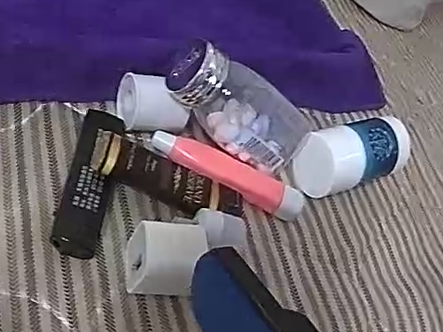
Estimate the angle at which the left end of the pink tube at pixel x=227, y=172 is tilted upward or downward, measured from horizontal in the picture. 27 degrees up.
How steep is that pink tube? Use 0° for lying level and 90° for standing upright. 1 degree.
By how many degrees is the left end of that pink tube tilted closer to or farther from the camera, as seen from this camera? 11 degrees closer.
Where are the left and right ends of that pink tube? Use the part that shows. x=152, y=134 and x=302, y=210
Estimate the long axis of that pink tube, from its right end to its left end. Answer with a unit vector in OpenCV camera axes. x=-0.88, y=-0.44, z=-0.17
